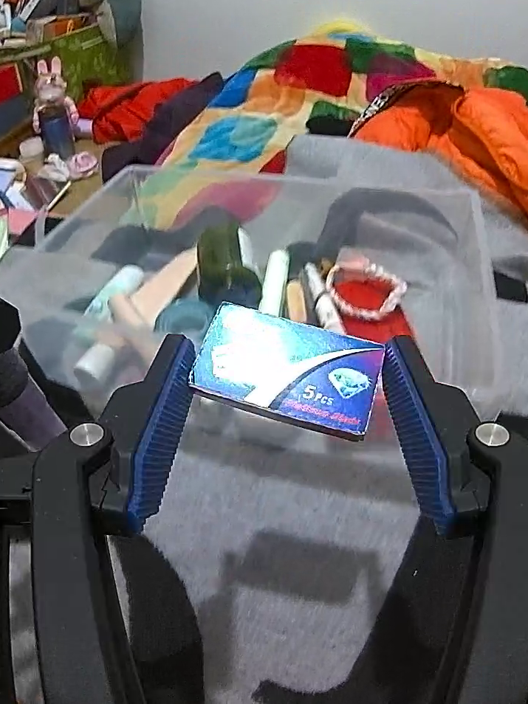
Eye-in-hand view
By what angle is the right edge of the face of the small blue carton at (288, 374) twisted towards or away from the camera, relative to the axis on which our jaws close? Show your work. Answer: Normal (right, down, forward): x=-0.06, y=-0.43, z=-0.90
Line between the fingertips: x=1.00, y=0.01, z=-0.04
Result: Towards by 1°
